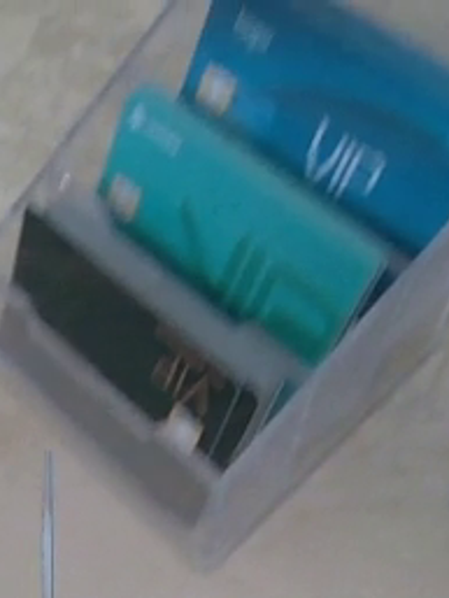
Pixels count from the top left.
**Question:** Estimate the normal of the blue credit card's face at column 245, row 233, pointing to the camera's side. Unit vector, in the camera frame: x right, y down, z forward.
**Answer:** (-0.51, 0.04, -0.86)

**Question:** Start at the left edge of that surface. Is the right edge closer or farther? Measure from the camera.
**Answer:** Closer

